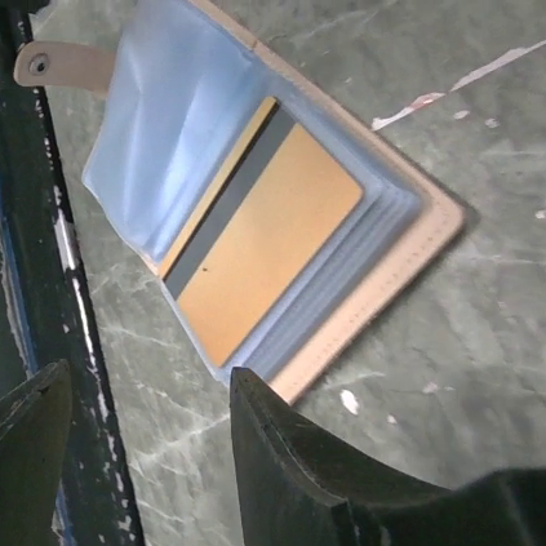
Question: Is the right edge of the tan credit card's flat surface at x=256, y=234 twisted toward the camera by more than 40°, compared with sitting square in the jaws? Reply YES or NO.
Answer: YES

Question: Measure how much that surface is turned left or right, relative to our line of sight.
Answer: left by 42°

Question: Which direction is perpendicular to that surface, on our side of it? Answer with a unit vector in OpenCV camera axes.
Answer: x=-0.64, y=-0.03, z=-0.77

